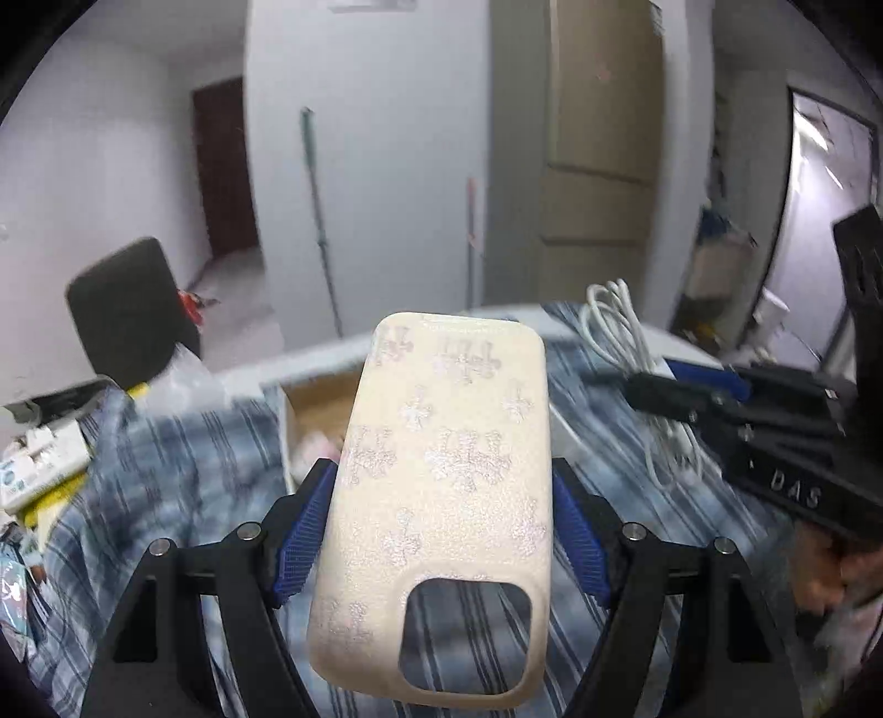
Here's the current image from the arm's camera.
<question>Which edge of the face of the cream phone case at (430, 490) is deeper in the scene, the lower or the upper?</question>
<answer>Upper.</answer>
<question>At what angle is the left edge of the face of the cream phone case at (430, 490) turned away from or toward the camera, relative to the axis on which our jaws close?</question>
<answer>2 degrees away.</answer>
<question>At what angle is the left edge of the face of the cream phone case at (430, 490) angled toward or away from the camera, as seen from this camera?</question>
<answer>2 degrees away.</answer>
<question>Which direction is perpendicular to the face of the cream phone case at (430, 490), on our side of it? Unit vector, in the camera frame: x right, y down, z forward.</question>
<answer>[-0.01, -0.60, -0.80]</answer>
